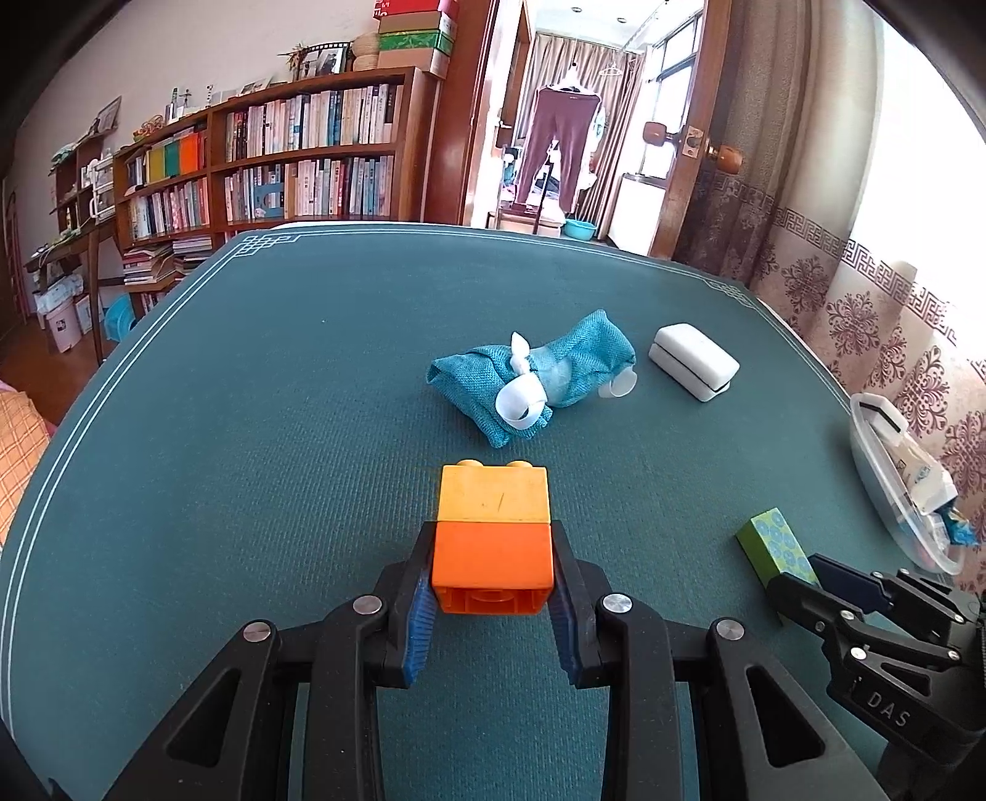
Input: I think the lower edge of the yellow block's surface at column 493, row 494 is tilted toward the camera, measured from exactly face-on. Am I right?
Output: Yes.
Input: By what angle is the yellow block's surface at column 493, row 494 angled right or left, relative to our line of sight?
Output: Right by 1 deg.
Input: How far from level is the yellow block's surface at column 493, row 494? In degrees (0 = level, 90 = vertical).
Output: 8 deg.
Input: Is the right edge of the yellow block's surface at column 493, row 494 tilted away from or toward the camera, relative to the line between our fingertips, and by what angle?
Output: 0 deg.
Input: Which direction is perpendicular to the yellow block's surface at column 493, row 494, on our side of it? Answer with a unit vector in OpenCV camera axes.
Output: [0.01, -0.70, -0.71]
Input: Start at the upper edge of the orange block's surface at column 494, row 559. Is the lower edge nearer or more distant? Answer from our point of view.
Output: Nearer.
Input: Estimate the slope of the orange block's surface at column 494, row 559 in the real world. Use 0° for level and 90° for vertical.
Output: 8 deg.
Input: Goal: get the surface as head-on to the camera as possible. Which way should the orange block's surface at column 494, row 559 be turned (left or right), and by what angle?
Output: Turn it left by 1 deg.
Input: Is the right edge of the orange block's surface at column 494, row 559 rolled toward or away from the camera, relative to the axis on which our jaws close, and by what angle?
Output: 0 deg.
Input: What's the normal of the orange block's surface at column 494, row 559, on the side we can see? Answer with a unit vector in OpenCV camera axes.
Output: [0.01, -0.70, -0.72]
